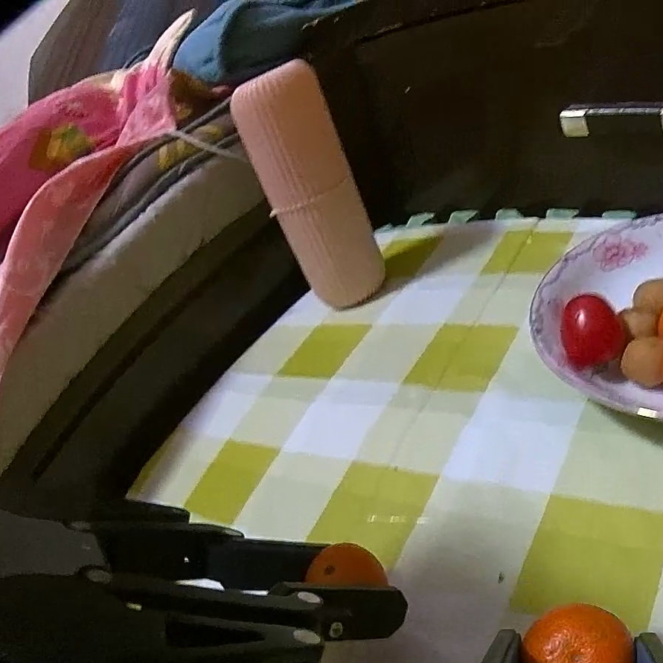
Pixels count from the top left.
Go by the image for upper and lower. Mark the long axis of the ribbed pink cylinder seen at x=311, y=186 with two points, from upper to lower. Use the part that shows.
x=270, y=70 and x=359, y=303
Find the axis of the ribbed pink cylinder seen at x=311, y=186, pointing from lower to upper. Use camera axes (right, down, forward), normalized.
x=-0.40, y=-0.78, z=-0.47
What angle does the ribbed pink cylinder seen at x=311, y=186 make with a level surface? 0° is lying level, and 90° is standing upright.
86°
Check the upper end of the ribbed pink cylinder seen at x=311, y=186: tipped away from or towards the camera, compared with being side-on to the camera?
towards
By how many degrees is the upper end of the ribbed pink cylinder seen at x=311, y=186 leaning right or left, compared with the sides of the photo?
21° left
